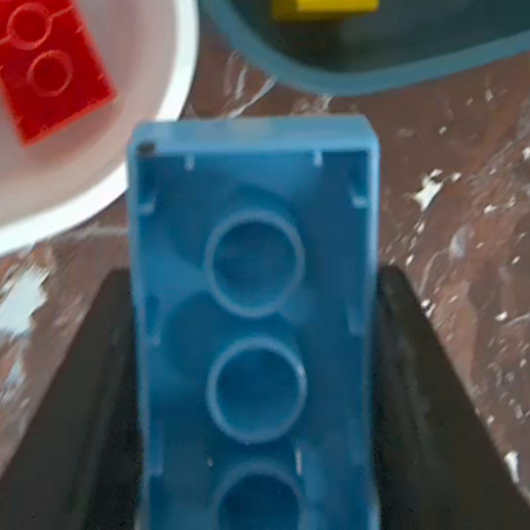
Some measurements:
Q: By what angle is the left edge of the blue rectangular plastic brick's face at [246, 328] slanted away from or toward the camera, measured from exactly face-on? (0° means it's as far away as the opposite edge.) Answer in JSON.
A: {"direction": "toward", "degrees": 4}
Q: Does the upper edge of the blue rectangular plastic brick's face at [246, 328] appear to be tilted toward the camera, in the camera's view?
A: Yes
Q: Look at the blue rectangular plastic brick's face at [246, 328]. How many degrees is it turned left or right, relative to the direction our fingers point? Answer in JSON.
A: {"direction": "right", "degrees": 4}
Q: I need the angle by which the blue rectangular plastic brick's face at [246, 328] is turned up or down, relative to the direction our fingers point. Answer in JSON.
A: {"direction": "up", "degrees": 35}
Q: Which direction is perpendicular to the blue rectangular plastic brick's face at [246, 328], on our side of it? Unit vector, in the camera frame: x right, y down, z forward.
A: x=0.08, y=0.29, z=-0.95
